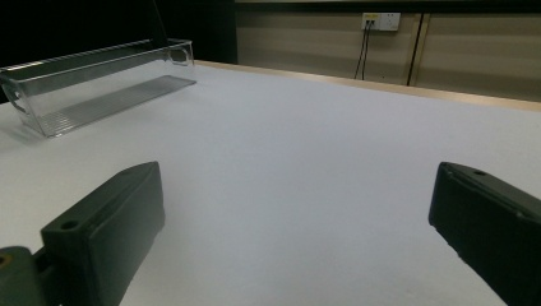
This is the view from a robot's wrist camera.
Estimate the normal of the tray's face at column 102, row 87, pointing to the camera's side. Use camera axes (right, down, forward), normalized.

x=0.82, y=0.32, z=-0.47

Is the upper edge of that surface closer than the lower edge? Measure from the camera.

Yes

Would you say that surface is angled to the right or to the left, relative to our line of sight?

Right

